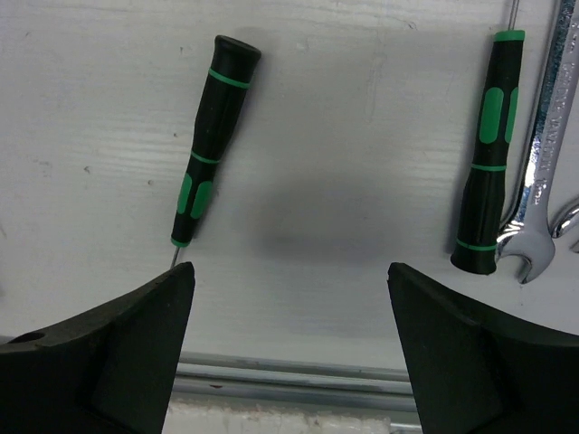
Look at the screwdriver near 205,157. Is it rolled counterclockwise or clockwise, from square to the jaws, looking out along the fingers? CW
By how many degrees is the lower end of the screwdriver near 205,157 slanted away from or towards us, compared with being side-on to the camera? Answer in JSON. {"direction": "away", "degrees": 26}
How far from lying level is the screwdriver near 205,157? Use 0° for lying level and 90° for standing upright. 4 deg
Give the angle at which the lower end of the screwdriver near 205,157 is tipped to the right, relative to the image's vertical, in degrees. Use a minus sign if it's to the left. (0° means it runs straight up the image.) -17
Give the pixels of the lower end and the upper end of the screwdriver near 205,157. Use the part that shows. 172,267 and 240,41
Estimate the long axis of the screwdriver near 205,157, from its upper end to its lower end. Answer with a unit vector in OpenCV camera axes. (-0.37, 0.80, 0.47)
